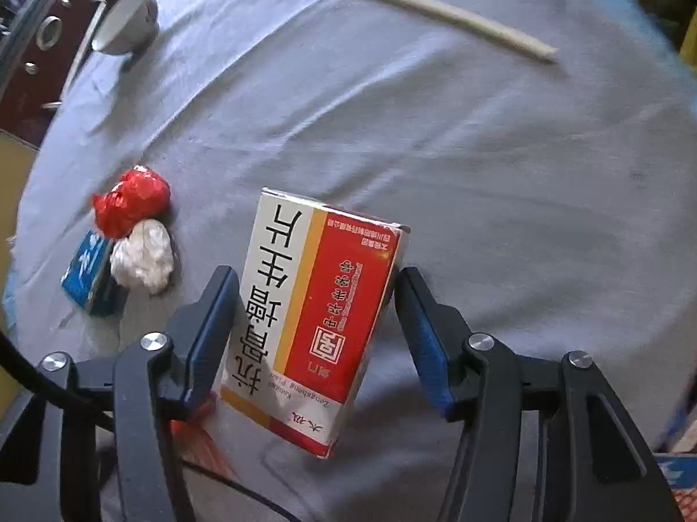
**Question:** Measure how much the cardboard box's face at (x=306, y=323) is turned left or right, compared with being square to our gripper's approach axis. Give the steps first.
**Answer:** Normal (right, down, forward): [-0.37, 0.08, -0.93]
Fingers: [-0.10, -0.47, 0.88]
Result: 30° left

